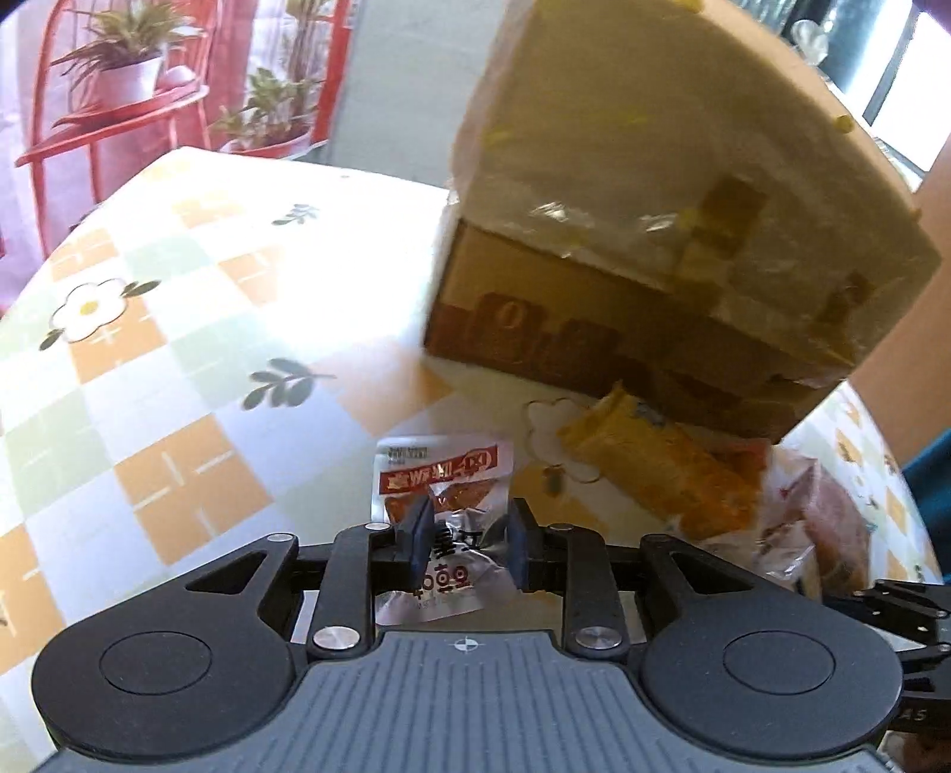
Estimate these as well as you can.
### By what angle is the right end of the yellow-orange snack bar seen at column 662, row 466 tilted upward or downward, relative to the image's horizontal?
36° down

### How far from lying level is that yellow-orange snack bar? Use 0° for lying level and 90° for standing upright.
4°

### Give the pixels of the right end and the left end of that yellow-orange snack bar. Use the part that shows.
column 747, row 530 and column 575, row 404

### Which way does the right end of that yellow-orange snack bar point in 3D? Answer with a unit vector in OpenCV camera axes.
x=0.79, y=0.56, z=-0.26

